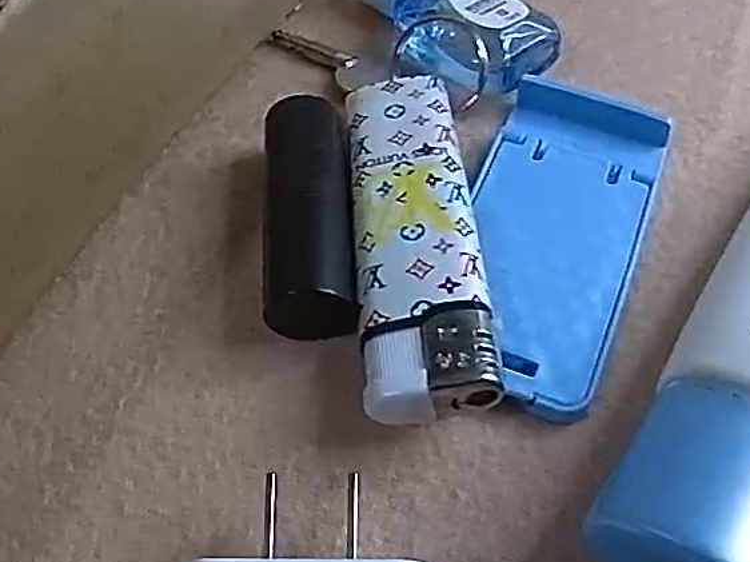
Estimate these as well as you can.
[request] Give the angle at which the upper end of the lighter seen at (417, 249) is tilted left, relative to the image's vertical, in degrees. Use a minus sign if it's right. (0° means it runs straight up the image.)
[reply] 6
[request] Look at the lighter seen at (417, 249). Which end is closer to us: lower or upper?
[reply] Lower.
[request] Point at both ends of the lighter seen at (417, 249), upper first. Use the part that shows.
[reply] (397, 76) and (432, 423)
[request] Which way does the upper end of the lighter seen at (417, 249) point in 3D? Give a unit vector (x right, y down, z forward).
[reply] [-0.04, -0.78, 0.63]
